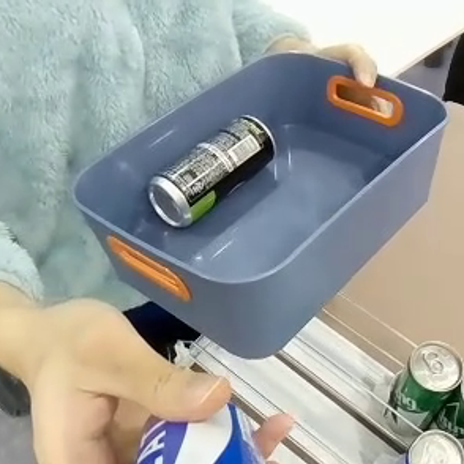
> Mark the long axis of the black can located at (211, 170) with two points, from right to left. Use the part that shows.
(267, 127) and (157, 213)
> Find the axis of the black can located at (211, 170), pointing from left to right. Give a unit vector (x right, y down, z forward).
x=0.67, y=-0.59, z=0.44
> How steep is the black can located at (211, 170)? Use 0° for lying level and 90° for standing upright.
0 deg
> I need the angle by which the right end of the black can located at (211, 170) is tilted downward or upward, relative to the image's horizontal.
up by 38 deg
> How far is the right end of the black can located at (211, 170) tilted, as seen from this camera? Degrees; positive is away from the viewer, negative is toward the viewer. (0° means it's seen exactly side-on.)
29
